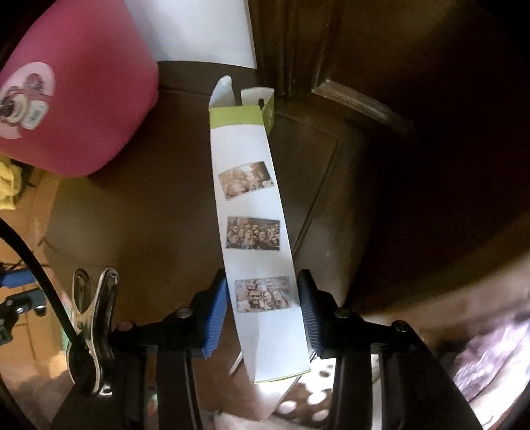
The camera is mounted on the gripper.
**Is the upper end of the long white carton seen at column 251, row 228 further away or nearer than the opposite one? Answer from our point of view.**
Further away

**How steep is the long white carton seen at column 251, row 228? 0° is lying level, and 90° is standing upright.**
7°

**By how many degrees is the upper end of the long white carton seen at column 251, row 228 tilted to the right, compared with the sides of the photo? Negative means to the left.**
-8

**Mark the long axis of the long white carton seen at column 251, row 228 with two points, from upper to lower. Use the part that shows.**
column 232, row 75 and column 276, row 379

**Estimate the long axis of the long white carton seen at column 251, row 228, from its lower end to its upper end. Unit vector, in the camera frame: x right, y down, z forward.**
x=-0.16, y=-0.95, z=0.29

